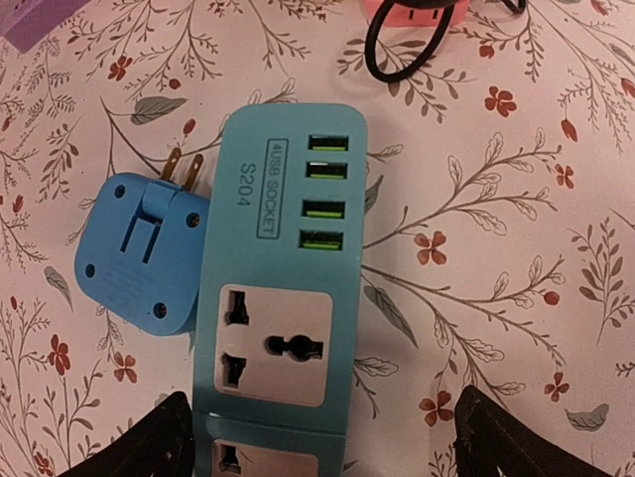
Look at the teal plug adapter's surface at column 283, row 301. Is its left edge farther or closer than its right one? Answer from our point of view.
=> Farther
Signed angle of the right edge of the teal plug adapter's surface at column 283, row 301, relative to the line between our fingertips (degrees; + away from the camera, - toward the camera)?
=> -5
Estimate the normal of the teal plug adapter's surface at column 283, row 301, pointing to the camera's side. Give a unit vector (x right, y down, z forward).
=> x=-0.09, y=-0.18, z=-0.98
